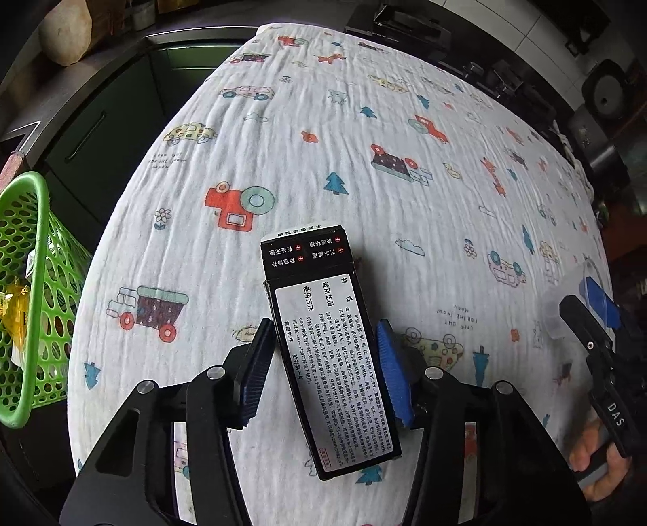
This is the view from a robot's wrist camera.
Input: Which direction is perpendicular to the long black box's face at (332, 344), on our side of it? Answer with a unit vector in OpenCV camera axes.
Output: x=0.10, y=-0.26, z=-0.96
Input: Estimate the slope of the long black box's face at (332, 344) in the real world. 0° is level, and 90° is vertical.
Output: 6°.
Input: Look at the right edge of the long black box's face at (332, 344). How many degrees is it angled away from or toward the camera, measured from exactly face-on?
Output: Away by 8°.
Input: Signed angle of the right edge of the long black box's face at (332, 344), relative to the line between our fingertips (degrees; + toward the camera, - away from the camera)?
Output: -6
